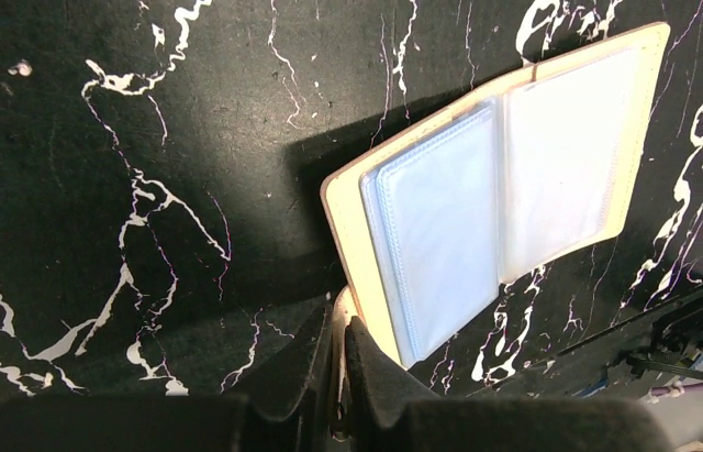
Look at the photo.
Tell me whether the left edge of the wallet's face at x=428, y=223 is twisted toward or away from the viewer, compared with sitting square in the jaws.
Toward the viewer
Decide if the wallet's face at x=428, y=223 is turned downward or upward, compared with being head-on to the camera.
Downward
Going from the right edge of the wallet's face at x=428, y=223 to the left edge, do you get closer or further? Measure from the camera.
Closer
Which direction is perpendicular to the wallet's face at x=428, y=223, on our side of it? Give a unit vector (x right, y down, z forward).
[0.60, 0.28, -0.75]
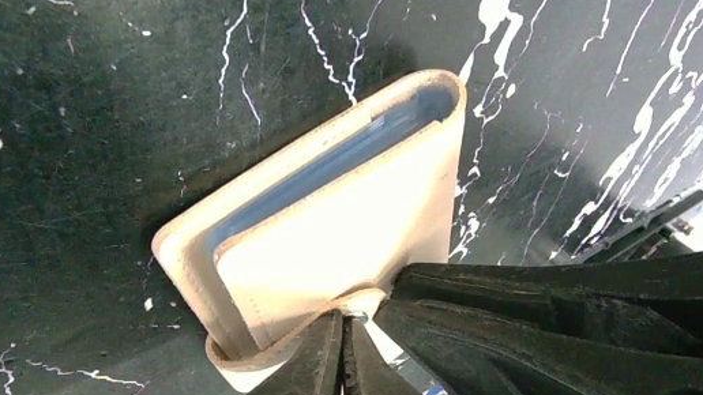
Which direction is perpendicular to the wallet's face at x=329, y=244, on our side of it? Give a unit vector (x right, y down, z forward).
[0.58, 0.60, -0.54]
